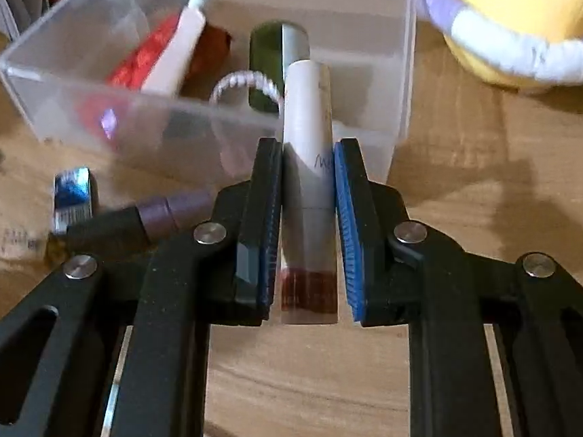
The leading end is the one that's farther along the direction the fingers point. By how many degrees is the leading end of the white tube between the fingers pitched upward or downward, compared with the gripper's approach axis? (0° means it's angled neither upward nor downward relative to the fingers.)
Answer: upward by 38°
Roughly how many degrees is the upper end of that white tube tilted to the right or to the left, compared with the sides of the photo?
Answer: 0°
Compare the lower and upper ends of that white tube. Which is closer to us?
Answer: the lower end
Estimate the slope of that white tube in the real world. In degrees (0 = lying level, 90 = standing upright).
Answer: 16°
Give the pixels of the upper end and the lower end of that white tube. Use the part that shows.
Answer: column 307, row 60 and column 309, row 323
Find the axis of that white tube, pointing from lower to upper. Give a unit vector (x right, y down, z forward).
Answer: (0.01, -0.97, 0.24)
